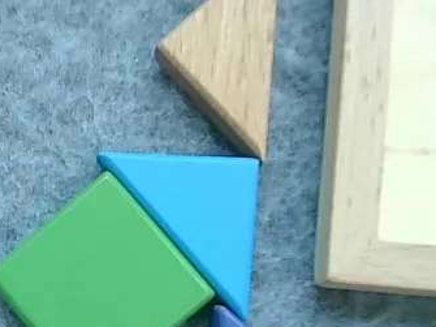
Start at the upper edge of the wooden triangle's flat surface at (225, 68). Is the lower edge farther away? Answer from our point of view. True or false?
false
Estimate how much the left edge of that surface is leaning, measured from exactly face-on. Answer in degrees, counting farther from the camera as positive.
-8
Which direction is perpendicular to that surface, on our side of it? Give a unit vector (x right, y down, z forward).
[0.13, -0.24, -0.96]
